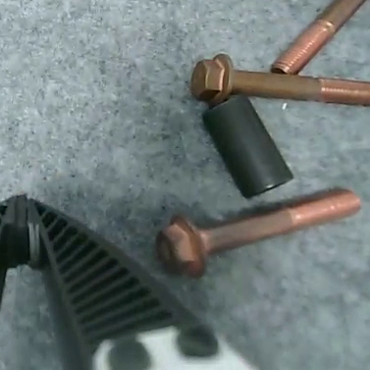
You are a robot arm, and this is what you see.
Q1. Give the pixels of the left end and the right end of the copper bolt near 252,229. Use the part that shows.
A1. 158,256 and 359,197

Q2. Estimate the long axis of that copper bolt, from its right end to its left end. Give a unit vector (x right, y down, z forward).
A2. x=-0.85, y=0.23, z=-0.48

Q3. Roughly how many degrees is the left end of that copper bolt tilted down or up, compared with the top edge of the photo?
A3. down by 16 deg

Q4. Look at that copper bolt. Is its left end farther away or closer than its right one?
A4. closer

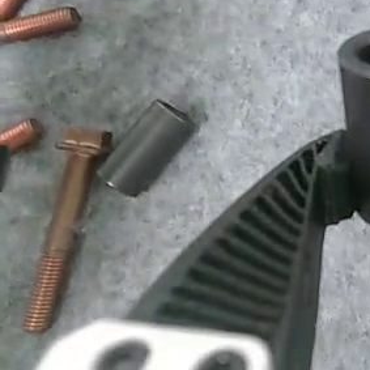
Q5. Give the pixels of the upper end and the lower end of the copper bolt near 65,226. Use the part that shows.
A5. 90,129 and 39,333

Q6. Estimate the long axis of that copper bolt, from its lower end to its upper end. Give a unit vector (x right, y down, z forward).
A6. x=0.18, y=-0.98, z=-0.09

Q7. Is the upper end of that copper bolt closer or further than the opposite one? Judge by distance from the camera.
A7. closer

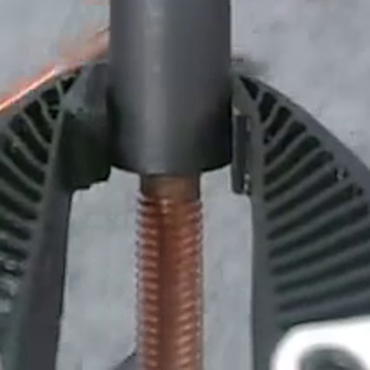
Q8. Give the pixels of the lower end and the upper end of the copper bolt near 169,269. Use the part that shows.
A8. 168,369 and 170,177

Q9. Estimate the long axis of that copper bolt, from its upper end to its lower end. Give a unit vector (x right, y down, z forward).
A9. x=-0.01, y=0.95, z=0.31

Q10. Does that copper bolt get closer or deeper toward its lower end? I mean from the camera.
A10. deeper

